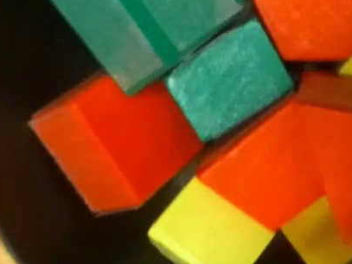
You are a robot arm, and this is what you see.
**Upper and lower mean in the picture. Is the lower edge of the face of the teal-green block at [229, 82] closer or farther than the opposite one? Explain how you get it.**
Normal (right, down, forward): x=-0.10, y=0.29, z=-0.95
Result: farther

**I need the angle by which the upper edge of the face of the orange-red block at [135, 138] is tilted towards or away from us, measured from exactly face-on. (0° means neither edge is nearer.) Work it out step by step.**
Normal (right, down, forward): x=0.55, y=-0.03, z=-0.83
Result: 2 degrees away

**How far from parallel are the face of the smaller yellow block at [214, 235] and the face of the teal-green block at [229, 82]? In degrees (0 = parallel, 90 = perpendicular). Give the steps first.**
Normal (right, down, forward): x=-0.06, y=-0.10, z=-0.99
Other normal: x=-0.10, y=0.29, z=-0.95
Result: 23 degrees

